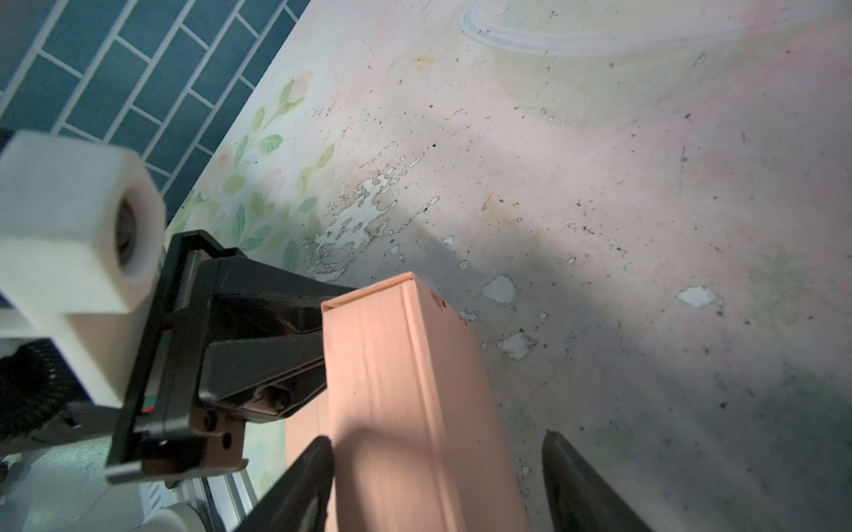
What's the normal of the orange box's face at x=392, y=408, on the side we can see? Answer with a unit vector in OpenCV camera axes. (-0.27, -0.39, -0.88)
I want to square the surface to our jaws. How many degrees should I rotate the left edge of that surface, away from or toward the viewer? turn it toward the viewer by 15°
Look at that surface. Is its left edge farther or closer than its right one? farther
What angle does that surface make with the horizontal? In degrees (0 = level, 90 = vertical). 12°
